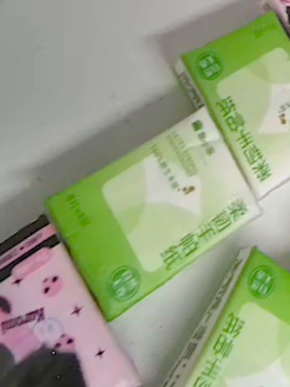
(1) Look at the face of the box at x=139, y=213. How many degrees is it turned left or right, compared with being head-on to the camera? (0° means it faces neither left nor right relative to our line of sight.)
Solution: 7° right.
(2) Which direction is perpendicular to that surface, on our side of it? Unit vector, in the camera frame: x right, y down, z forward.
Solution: (0.12, -0.10, -0.99)
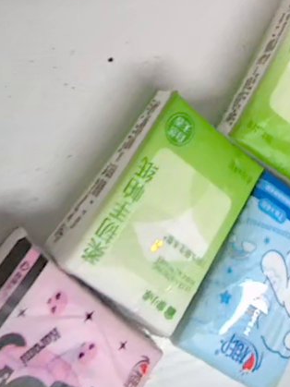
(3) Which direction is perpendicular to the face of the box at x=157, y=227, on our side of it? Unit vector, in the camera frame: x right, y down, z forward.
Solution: (0.26, 0.17, -0.95)
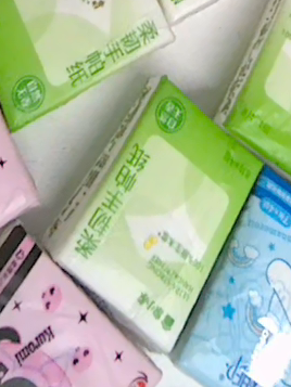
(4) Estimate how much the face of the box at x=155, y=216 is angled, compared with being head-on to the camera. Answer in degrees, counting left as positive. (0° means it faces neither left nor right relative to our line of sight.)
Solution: -14
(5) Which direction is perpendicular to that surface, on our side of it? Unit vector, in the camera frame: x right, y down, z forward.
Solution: (0.22, 0.07, -0.97)
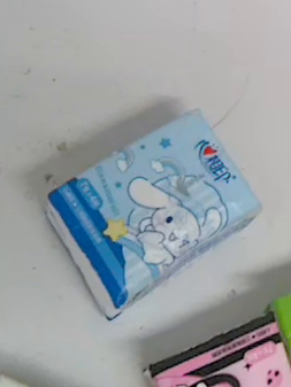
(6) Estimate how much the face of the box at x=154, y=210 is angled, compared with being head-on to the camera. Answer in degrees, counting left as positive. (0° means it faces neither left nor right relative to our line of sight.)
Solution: -13
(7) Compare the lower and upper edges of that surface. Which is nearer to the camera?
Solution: The lower edge.
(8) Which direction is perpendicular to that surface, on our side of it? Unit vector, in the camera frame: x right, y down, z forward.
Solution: (0.20, -0.31, -0.93)
